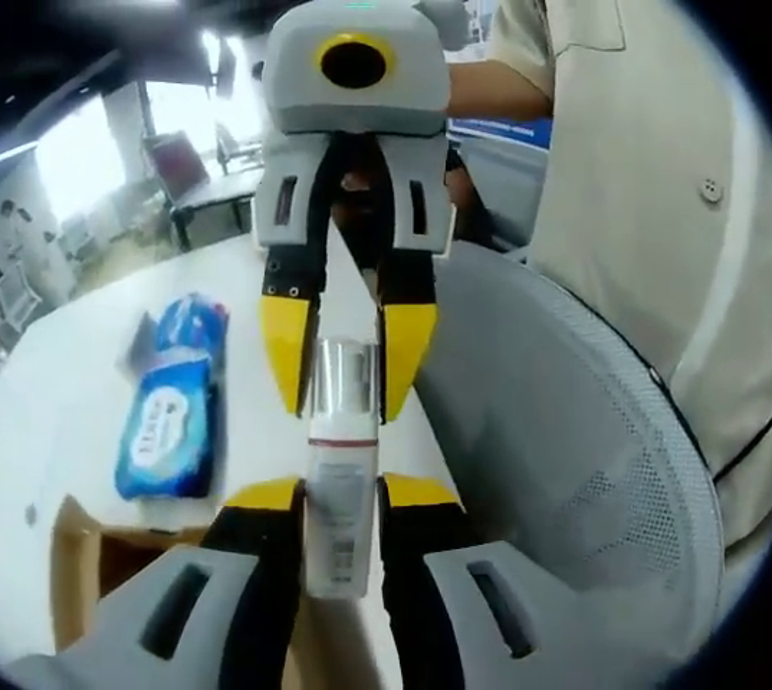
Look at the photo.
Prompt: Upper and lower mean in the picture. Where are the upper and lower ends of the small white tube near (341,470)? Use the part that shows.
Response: (346,340) and (336,598)

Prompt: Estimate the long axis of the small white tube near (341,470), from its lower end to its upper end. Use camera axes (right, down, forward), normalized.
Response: [0.01, -0.98, 0.19]

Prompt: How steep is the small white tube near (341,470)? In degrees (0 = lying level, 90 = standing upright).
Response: 34 degrees.

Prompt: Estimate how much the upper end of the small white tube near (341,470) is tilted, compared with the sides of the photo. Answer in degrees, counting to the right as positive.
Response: 2

